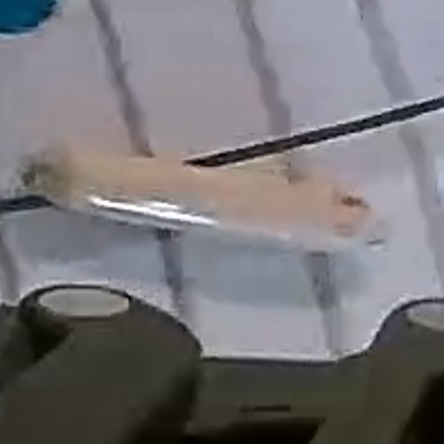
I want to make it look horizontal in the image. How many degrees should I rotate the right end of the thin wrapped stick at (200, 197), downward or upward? turn it upward by 9°
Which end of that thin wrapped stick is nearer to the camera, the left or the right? the left end
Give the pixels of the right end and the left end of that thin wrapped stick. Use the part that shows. (379, 224) and (20, 168)
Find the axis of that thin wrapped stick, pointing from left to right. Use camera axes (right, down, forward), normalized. (0.79, 0.13, 0.60)
